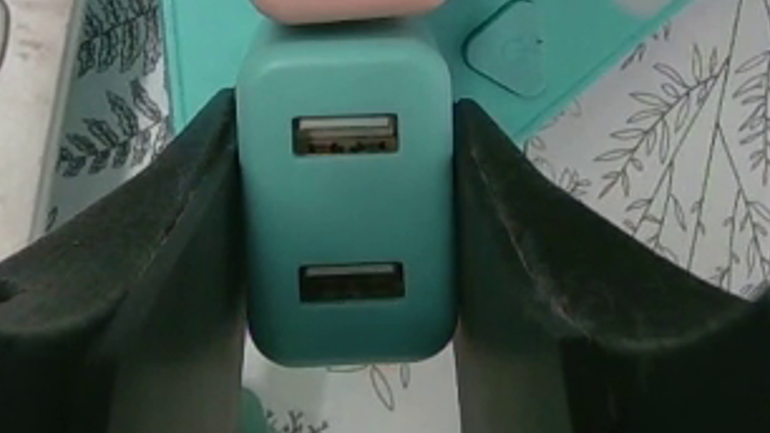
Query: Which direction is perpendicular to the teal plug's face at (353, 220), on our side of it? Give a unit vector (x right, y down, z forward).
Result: [0.06, 0.32, -0.95]
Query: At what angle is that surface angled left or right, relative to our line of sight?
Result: right by 2°
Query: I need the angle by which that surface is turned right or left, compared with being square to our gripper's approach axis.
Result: right by 4°
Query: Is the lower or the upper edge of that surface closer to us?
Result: upper
